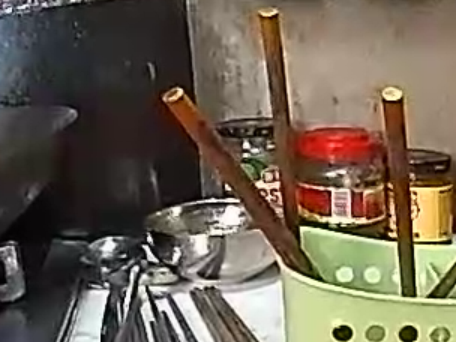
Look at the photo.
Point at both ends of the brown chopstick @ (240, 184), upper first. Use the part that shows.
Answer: (167, 91) and (310, 279)
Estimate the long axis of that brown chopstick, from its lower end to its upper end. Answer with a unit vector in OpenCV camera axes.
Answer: x=-0.48, y=-0.66, z=-0.57
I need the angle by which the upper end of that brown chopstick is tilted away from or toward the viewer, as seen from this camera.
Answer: toward the viewer by 37°
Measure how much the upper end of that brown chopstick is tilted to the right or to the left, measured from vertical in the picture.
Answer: to the left by 37°
